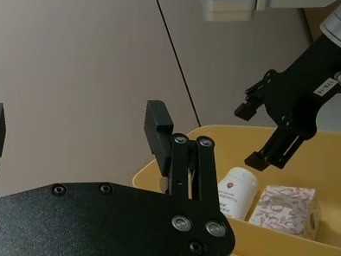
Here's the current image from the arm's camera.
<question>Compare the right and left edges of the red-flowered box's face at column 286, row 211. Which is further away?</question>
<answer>the left edge</answer>
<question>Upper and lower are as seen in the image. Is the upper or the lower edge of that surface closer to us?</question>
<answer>the lower edge</answer>
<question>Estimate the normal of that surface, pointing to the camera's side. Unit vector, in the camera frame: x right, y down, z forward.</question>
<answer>x=-0.28, y=-0.89, z=-0.35</answer>
